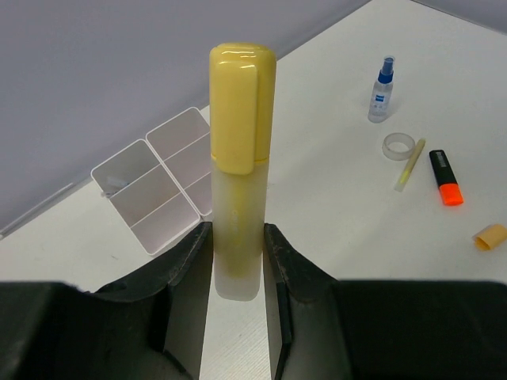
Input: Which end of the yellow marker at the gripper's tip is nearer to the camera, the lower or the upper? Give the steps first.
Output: Ends: lower column 237, row 300; upper column 242, row 43
Axis, upper to lower (right, down, forward): [-0.04, 0.85, 0.53]
Result: The upper end
